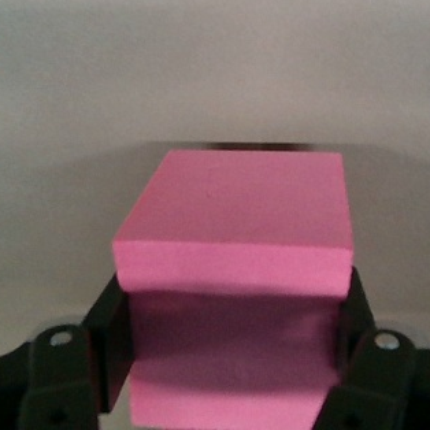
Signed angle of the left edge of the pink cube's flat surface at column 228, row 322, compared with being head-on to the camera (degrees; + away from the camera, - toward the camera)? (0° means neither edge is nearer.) 9
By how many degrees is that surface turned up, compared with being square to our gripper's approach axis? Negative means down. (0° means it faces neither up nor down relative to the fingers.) -13
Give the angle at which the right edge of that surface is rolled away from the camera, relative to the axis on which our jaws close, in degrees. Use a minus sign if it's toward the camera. -3
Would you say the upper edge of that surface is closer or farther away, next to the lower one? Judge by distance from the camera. Closer.
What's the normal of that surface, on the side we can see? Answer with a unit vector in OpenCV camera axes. (-0.15, 0.49, -0.86)
